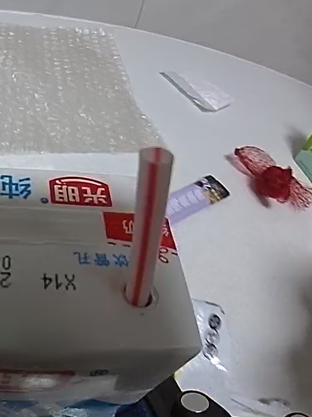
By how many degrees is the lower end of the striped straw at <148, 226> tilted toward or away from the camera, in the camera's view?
Away from the camera by 26°.
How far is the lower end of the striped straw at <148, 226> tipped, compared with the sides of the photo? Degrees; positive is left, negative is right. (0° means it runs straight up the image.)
7
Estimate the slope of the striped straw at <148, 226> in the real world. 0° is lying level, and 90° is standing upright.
59°.
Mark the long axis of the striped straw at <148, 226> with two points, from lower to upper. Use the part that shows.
<136, 306> and <156, 146>
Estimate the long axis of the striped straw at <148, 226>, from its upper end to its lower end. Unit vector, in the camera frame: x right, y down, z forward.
x=-0.12, y=0.92, z=0.38
